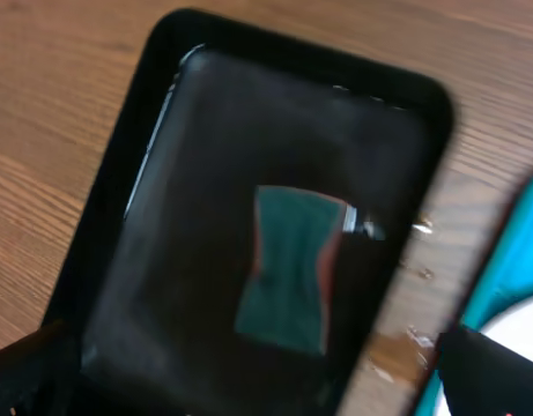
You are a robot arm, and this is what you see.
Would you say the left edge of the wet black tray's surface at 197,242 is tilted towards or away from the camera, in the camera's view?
away
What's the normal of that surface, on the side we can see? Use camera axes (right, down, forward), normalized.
[-0.20, -0.05, -0.98]
